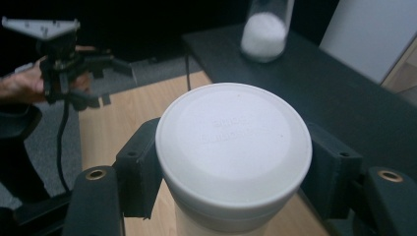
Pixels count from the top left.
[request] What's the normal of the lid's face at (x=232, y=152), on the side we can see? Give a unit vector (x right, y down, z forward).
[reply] [0.03, -0.66, -0.75]
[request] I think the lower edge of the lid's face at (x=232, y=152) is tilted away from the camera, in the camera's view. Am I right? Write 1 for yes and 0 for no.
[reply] 0
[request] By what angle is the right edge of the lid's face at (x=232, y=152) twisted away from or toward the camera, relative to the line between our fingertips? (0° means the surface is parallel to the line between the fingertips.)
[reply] Away by 1 deg
